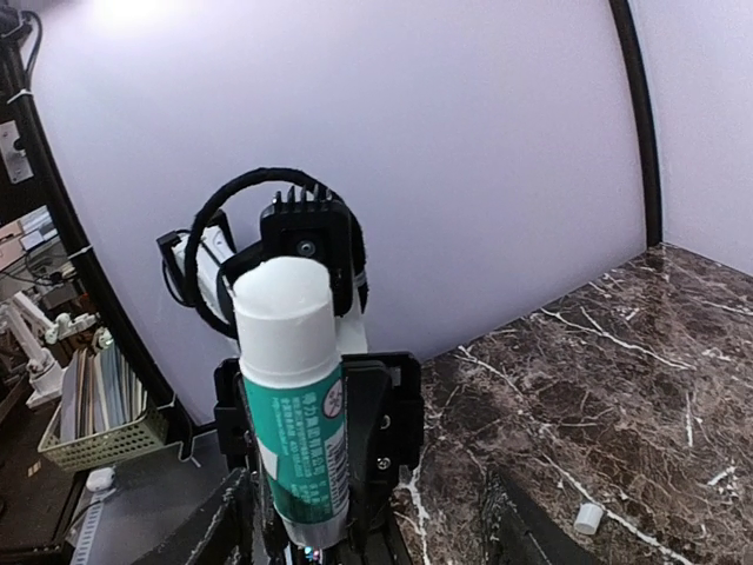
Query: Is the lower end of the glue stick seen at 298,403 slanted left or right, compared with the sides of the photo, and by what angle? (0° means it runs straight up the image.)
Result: Right by 9 degrees.
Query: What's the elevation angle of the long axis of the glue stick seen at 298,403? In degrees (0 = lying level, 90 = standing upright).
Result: 74 degrees.
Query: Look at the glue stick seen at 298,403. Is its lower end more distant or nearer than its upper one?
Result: More distant.
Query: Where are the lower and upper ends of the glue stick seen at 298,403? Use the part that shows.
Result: 324,548 and 279,257
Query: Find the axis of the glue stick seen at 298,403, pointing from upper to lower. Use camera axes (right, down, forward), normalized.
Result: (0.03, 0.95, 0.31)
